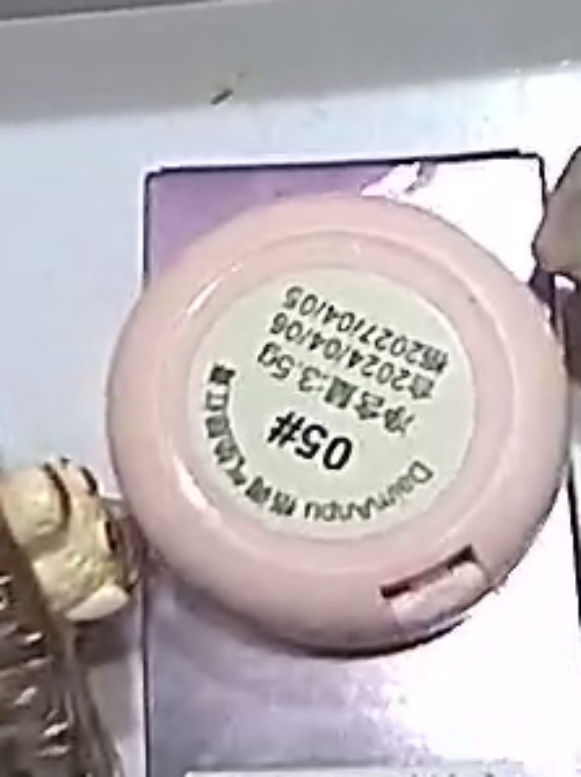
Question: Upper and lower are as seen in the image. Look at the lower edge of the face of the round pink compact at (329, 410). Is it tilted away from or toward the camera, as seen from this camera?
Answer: toward

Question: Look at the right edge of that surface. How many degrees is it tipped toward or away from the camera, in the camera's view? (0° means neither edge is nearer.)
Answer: 2° toward

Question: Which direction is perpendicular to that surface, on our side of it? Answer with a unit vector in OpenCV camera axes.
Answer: x=-0.05, y=-0.20, z=-0.98

